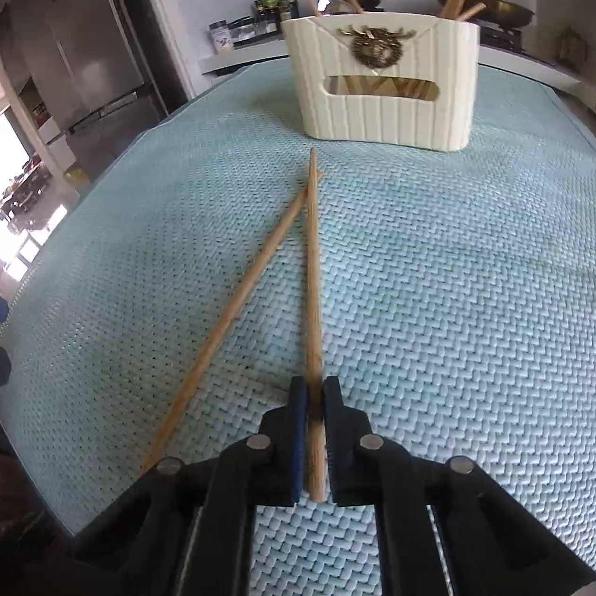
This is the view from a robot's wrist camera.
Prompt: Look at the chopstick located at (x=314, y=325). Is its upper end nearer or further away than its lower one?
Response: Further away

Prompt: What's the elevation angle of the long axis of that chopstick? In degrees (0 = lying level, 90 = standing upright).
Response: 1°

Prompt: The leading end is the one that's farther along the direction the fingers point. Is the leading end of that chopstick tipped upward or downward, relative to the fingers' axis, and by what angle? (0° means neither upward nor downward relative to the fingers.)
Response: Upward by 45°

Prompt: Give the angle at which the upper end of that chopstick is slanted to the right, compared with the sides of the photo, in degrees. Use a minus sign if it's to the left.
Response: -1

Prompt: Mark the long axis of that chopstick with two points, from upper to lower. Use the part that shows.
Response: (x=311, y=147) and (x=316, y=501)

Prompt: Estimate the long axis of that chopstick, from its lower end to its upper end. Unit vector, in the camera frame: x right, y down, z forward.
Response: [0.02, -0.85, 0.53]

